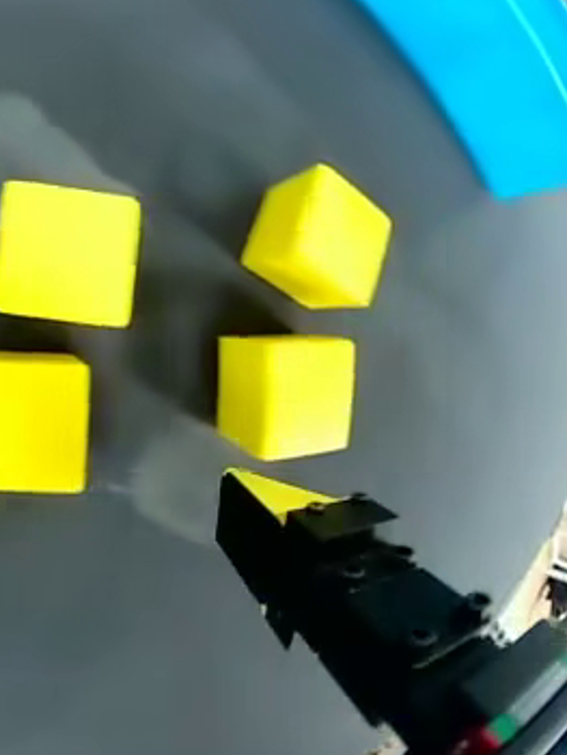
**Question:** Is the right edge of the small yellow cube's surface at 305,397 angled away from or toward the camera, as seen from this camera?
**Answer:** away

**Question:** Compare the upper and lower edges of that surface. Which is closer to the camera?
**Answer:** upper

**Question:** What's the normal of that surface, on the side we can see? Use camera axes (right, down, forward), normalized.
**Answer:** [0.54, 0.10, -0.83]

